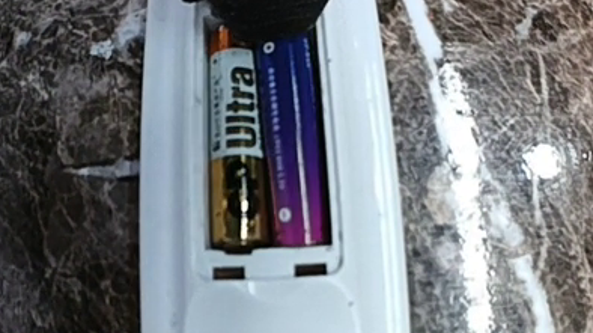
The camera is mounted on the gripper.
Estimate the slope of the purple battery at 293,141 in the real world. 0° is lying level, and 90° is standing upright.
1 degree.
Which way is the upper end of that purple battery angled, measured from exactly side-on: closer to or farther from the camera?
Farther.
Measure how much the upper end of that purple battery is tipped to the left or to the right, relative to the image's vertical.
Left by 5 degrees.
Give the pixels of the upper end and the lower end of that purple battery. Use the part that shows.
285,37 and 301,246
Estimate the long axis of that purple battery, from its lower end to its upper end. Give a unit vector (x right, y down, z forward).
[-0.07, -0.96, 0.26]
